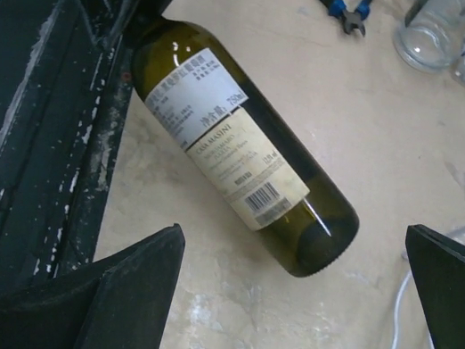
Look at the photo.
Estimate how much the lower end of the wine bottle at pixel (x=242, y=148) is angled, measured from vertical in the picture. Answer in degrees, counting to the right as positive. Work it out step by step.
Ends: lower (x=333, y=260); upper (x=147, y=29)
Result: 39
